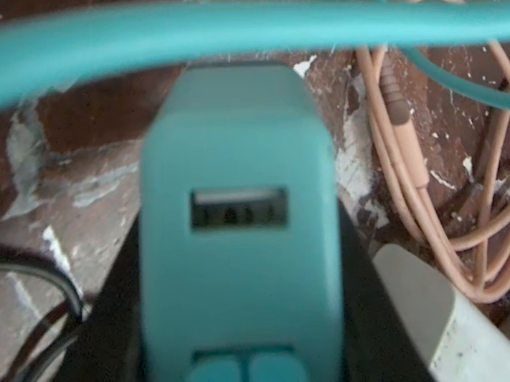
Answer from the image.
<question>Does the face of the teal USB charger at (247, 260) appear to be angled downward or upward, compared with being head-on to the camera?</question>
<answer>down</answer>
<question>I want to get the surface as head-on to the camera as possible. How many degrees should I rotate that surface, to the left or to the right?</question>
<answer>turn it 3° left</answer>
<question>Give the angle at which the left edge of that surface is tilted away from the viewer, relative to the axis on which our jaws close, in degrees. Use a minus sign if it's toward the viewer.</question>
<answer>-2</answer>
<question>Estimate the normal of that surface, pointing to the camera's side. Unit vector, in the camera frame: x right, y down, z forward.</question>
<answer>x=0.06, y=0.35, z=-0.93</answer>
